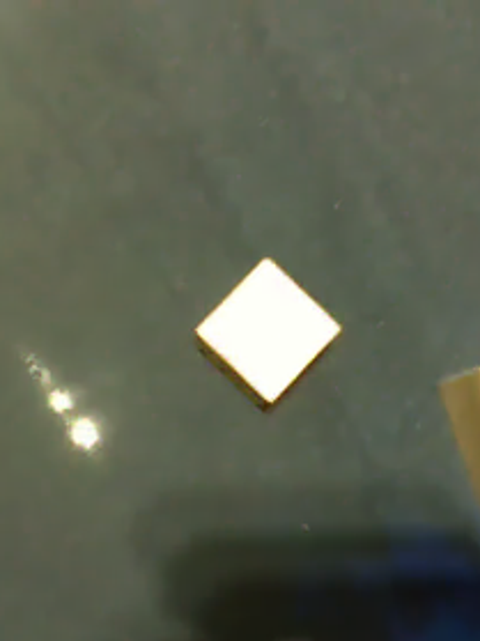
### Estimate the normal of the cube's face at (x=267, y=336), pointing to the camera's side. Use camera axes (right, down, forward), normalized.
[0.13, -0.17, -0.98]

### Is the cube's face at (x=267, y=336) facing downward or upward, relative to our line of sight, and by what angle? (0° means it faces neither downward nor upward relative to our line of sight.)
Up by 9°

